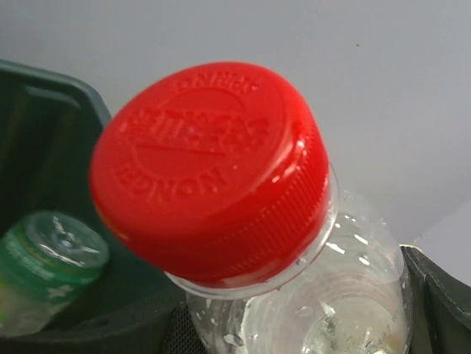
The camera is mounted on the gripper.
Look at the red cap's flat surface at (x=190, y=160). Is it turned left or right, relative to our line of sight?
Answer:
Left.
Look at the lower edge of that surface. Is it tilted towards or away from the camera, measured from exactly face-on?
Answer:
Towards the camera.
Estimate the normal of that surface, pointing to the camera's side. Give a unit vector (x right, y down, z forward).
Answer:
x=-0.34, y=-0.48, z=-0.81
